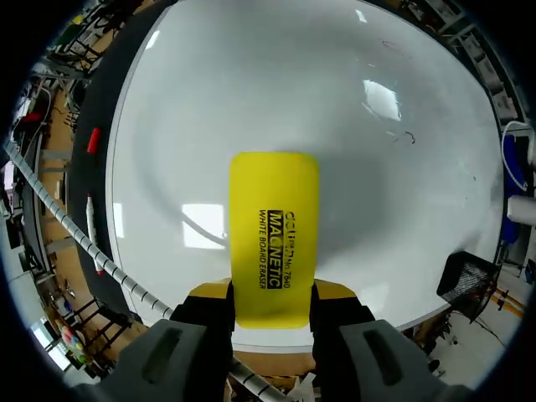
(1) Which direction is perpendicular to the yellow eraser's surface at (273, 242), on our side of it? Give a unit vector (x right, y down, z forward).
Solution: [0.01, -0.01, -1.00]
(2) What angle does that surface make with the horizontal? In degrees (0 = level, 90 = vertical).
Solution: 5 degrees.
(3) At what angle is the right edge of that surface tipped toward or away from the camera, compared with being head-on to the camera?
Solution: Away from the camera by 3 degrees.
